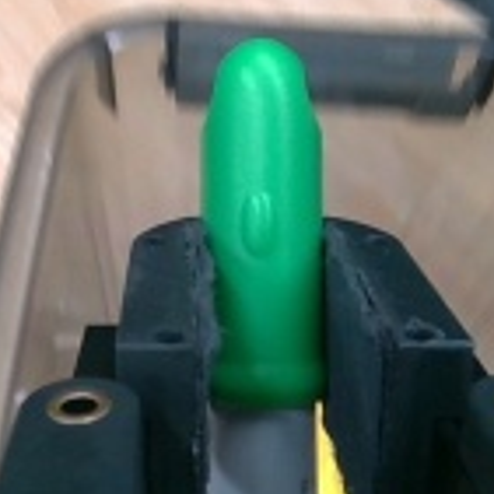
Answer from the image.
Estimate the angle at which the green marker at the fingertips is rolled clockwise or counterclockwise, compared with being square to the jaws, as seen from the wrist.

counterclockwise by 2°

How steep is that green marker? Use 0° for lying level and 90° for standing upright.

26°

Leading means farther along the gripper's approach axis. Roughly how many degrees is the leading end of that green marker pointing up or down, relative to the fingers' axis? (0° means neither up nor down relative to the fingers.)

up by 61°

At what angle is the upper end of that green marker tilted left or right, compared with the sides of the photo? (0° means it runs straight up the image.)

left by 3°

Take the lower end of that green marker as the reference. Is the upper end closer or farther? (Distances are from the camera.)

farther

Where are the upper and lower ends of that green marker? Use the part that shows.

column 257, row 40 and column 276, row 408

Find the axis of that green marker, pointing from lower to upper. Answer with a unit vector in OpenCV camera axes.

[-0.04, -0.99, 0.16]

